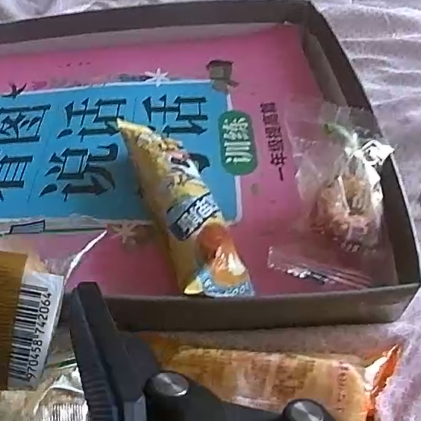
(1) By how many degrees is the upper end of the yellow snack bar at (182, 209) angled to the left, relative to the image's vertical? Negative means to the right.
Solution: 26
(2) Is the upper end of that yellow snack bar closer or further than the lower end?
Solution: Further
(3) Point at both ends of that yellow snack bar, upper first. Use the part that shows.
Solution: (131, 112) and (228, 307)
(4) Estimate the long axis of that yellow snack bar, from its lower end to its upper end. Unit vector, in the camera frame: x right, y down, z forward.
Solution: (-0.39, -0.69, 0.61)
